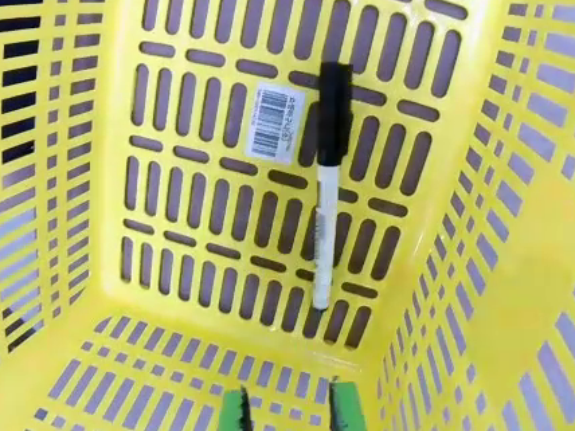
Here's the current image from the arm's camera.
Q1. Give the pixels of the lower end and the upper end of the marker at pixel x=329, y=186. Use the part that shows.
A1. x=317, y=309 and x=337, y=63

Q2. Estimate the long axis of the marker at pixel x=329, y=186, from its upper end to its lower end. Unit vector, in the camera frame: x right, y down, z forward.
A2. [-0.04, 0.91, 0.40]

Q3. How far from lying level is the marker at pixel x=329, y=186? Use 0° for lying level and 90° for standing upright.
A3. 1 deg

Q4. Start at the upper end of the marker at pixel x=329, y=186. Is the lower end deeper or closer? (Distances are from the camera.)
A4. Deeper

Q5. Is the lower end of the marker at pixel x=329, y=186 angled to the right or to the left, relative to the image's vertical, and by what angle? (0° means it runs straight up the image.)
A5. 5 deg to the left

